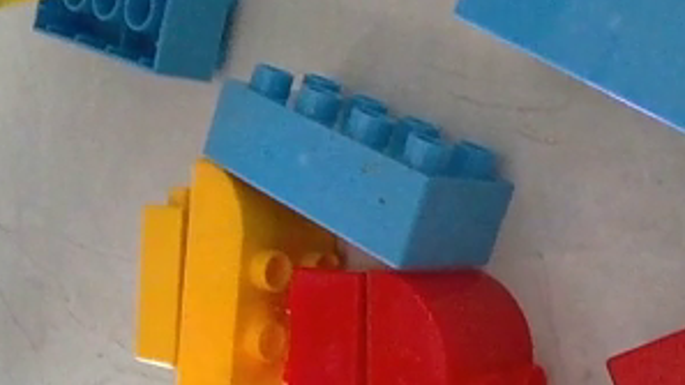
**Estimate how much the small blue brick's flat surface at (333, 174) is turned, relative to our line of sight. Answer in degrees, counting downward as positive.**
-5

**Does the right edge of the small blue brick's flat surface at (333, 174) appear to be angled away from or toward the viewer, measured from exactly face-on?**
Toward.

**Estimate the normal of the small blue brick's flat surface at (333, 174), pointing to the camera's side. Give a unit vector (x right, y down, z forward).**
[-0.66, -0.04, -0.75]

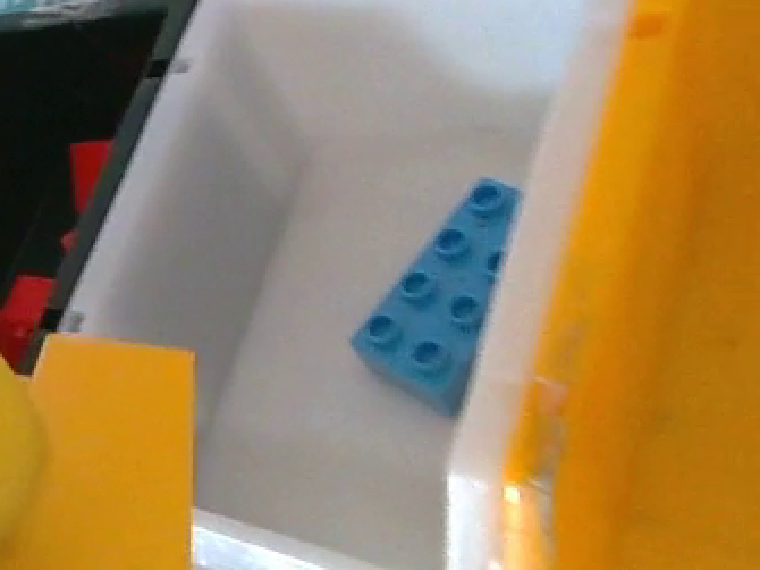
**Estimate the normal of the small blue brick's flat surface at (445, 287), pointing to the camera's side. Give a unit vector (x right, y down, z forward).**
[-0.27, -0.43, -0.86]

